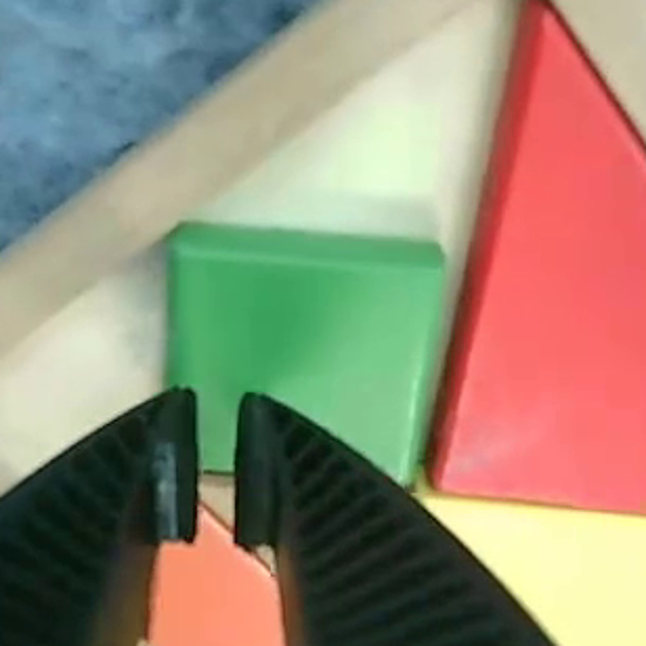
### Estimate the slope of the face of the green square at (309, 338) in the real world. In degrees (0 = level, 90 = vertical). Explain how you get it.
Normal (right, down, forward): x=0.03, y=0.46, z=-0.89
Up: x=0.03, y=0.48, z=-0.88
Result: 1 deg

